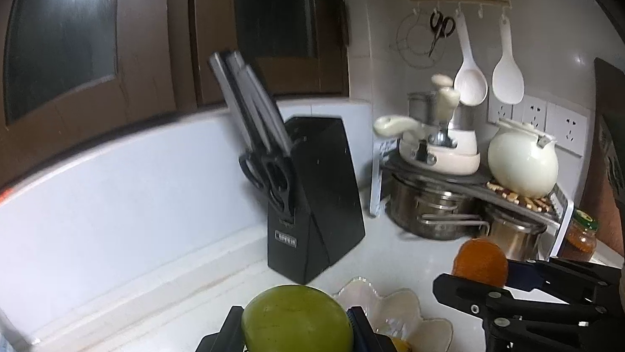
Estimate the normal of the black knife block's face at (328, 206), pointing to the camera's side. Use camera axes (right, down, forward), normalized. [0.75, 0.19, -0.64]
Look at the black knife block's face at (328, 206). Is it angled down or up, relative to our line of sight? Down
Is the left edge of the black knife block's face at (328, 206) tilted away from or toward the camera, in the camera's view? Toward
